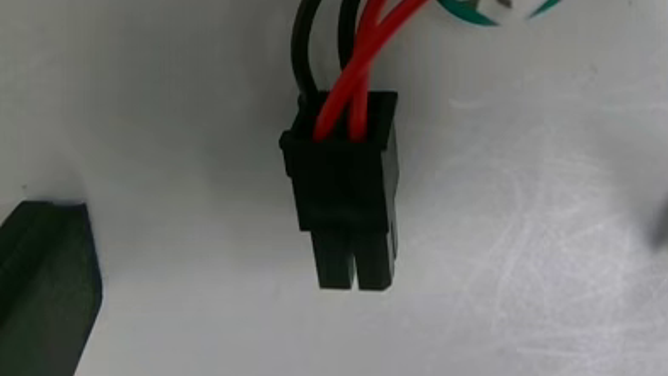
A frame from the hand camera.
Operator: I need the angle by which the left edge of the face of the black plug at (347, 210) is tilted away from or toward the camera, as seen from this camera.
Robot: away by 9 degrees
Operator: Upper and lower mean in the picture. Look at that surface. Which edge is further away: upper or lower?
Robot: lower
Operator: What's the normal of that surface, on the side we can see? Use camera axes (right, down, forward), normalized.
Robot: (-0.13, 0.65, -0.74)
